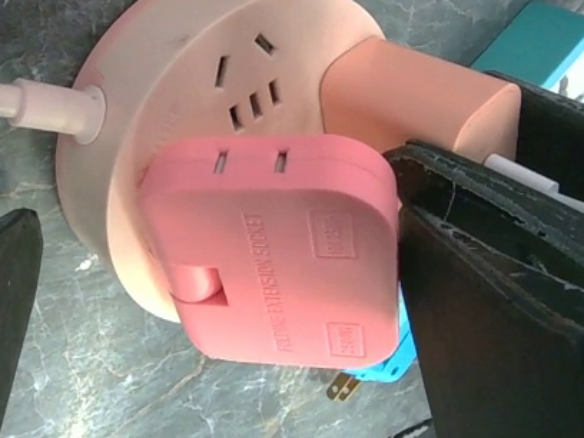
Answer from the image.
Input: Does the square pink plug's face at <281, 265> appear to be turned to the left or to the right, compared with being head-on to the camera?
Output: left
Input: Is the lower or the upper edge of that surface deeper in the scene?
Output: lower
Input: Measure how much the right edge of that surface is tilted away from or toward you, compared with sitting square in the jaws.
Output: toward by 14 deg
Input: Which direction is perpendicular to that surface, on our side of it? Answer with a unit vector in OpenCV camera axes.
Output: (-0.15, 0.66, -0.73)
